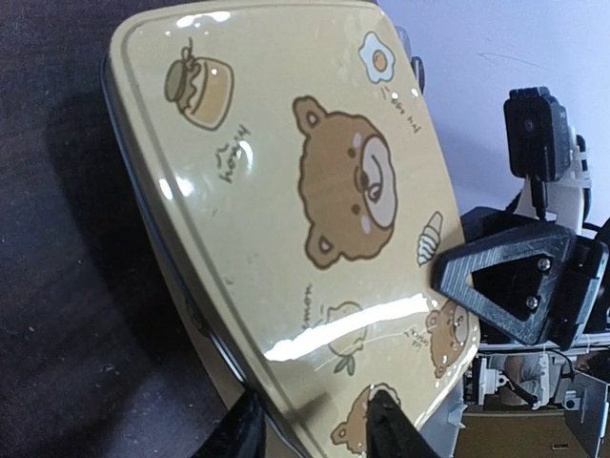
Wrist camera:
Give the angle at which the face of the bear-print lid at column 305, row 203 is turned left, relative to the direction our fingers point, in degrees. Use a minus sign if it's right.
-42
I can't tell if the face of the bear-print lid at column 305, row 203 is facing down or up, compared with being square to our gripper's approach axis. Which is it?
Up.
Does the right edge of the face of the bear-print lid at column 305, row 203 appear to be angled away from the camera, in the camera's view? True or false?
True.
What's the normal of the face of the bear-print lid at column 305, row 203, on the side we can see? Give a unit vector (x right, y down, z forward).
[0.60, -0.05, -0.80]
